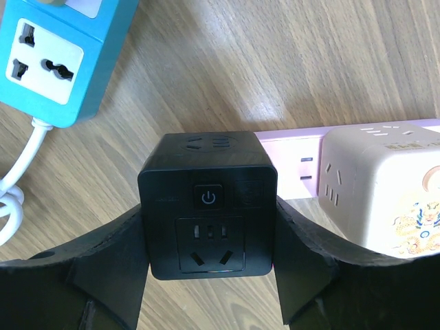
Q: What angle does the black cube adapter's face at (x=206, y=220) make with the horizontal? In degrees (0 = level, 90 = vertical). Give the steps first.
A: Normal (right, down, forward): (0.04, 0.34, -0.94)
Up: (0.05, 0.36, -0.93)
Result: 1°
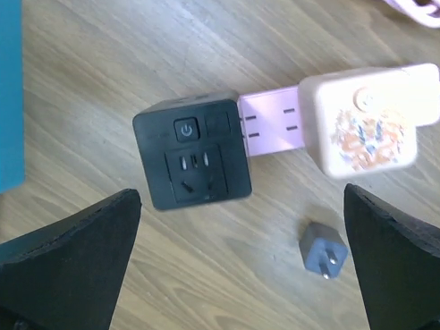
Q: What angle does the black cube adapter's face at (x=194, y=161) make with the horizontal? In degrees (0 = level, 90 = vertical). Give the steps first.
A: Normal (right, down, forward): (-0.06, 0.29, -0.96)
Up: (-0.09, 0.23, -0.97)
Result: 4°
